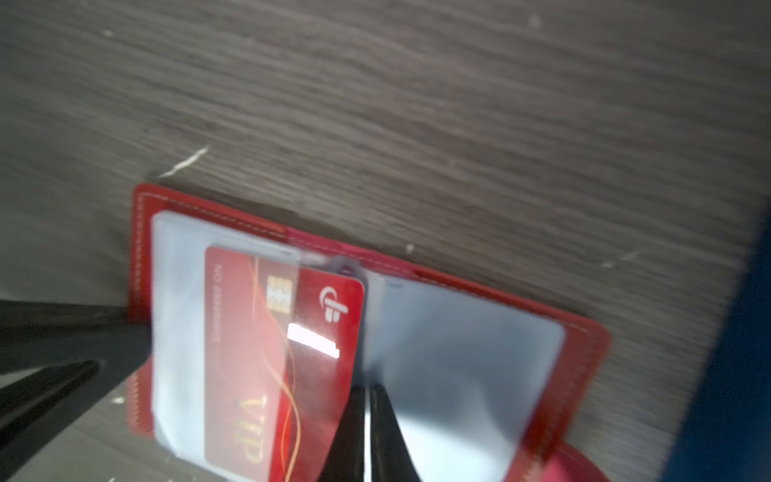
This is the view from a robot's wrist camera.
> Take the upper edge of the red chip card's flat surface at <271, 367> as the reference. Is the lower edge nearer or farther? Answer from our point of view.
Farther.
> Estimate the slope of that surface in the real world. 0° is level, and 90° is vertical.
3 degrees.
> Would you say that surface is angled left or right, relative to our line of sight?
Left.
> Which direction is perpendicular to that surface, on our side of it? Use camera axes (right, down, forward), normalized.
x=-0.13, y=0.19, z=-0.97
